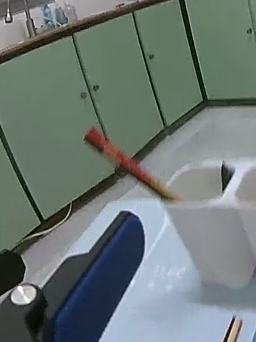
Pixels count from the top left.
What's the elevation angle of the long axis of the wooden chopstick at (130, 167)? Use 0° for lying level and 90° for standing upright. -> 60 degrees
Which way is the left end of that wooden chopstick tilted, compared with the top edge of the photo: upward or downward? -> Upward
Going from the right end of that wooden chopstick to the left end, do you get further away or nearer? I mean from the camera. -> Nearer
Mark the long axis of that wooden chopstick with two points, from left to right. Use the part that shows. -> (86, 131) and (176, 201)
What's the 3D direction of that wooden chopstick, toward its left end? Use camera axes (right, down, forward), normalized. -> [-0.77, -0.56, -0.29]
